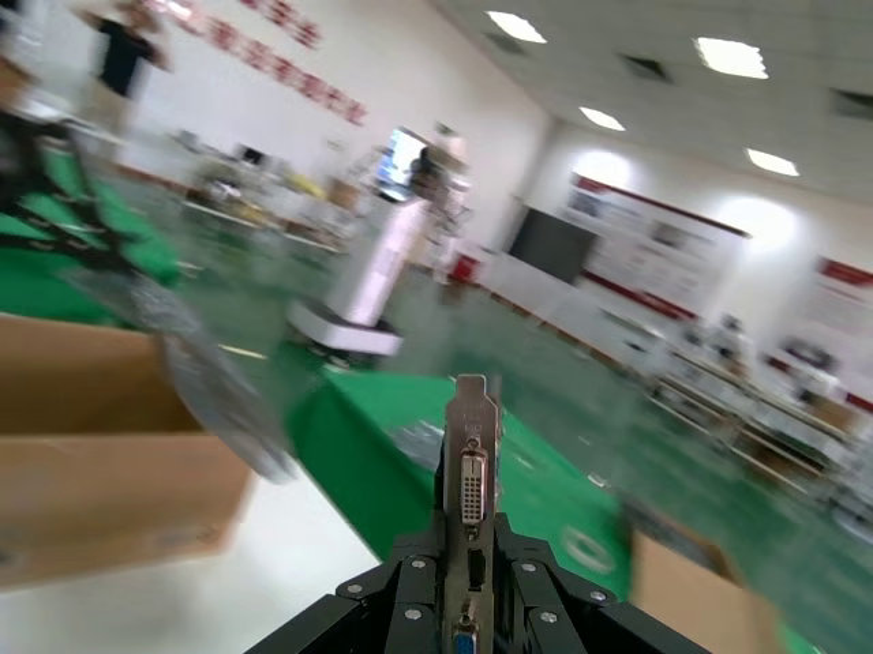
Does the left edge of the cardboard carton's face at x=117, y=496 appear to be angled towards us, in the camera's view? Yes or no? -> Yes.
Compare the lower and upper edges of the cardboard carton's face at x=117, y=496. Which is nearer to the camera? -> Upper.
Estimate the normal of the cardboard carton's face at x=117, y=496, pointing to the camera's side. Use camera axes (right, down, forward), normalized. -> x=0.63, y=0.45, z=-0.63
